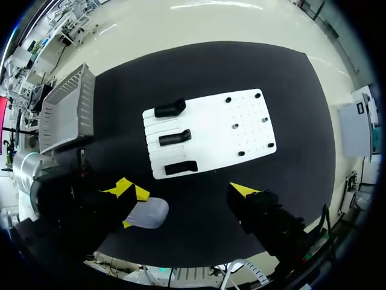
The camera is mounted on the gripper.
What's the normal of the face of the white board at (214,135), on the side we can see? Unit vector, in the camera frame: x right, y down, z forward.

x=-0.03, y=-0.04, z=-1.00

